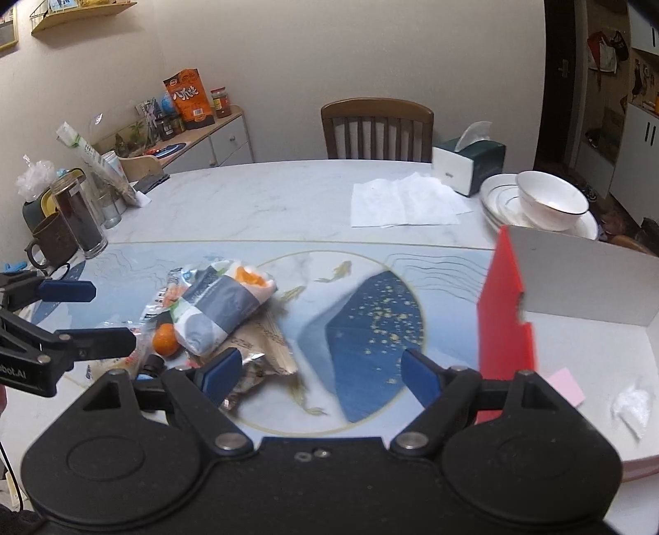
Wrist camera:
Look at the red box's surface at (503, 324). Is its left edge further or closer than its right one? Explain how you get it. Normal (right, down, forward): x=-0.96, y=-0.11, z=0.26
Result: Further.
